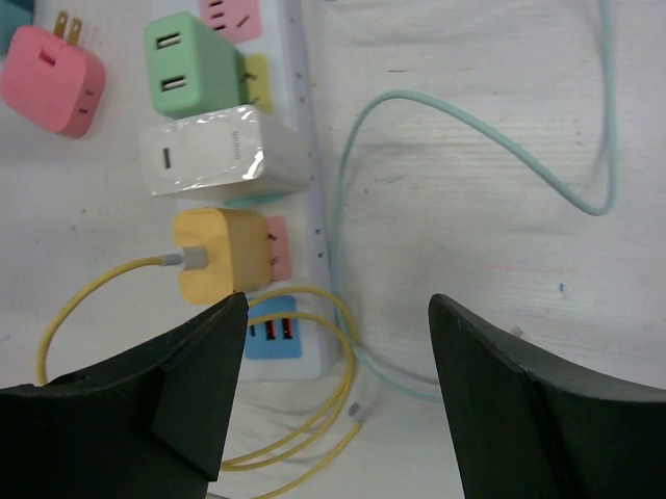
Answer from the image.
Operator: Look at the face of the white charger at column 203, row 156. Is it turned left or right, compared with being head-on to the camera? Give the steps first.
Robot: Normal (right, down, forward): (-0.28, 0.08, -0.96)
Result: Left.
